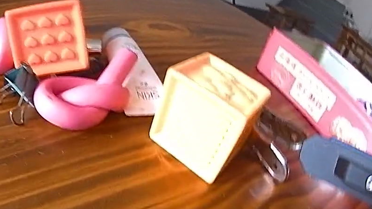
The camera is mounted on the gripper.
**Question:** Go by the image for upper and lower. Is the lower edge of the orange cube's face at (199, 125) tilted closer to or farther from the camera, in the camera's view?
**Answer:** Farther

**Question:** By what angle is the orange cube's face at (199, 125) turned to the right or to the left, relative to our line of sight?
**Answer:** Left by 32 degrees

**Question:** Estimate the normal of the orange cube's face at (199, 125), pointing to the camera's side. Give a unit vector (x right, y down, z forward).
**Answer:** x=-0.53, y=0.31, z=-0.79

